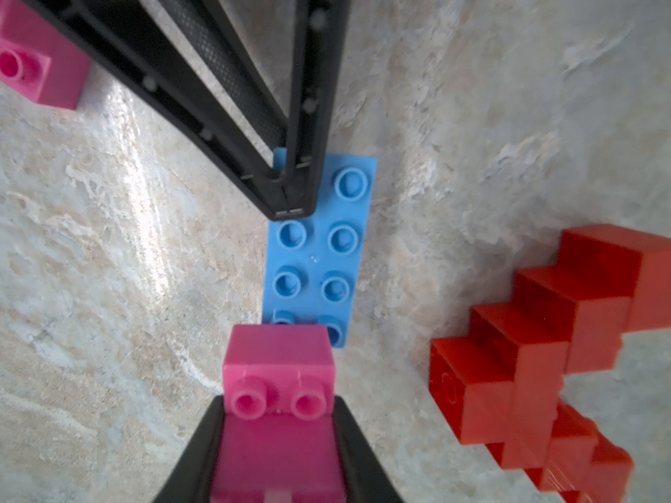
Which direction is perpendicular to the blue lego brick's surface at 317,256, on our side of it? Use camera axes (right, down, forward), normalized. [0.15, 0.32, -0.94]
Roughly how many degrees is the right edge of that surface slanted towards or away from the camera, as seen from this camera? 6° away
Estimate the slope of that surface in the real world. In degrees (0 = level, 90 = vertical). 0°
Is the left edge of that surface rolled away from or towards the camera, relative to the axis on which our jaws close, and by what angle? 0°
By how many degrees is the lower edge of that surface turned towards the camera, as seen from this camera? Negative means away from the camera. -20
